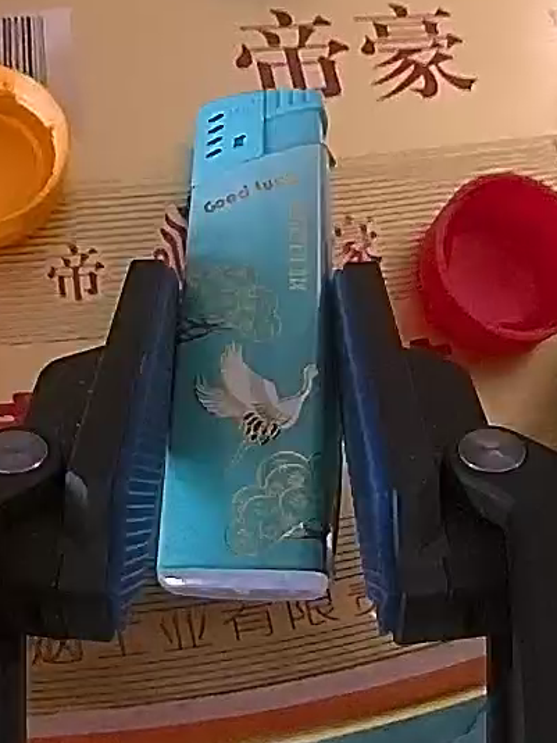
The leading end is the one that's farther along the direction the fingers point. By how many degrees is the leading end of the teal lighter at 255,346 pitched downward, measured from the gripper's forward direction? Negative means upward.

-37

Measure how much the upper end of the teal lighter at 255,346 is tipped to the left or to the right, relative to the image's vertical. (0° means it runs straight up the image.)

To the right by 3°.

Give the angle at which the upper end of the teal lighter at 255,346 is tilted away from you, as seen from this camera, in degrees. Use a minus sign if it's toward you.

21

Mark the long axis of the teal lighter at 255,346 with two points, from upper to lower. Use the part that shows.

268,89 and 242,599

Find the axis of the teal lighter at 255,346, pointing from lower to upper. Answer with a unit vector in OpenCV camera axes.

[0.04, -0.95, 0.30]

